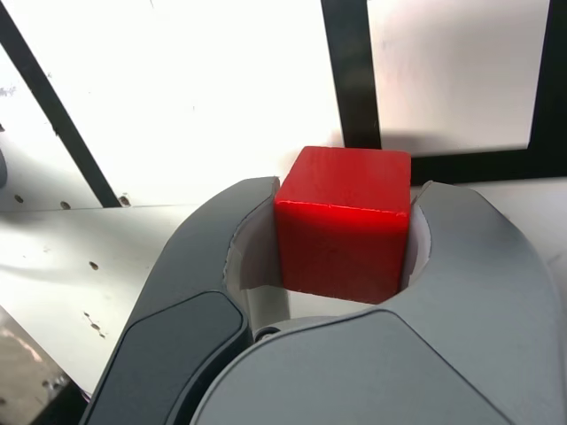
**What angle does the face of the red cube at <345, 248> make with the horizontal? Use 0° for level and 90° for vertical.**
5 degrees

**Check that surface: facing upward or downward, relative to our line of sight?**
Downward

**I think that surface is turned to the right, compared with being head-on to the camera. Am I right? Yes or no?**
No

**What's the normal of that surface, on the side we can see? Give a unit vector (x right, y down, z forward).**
(-0.29, 0.50, -0.82)

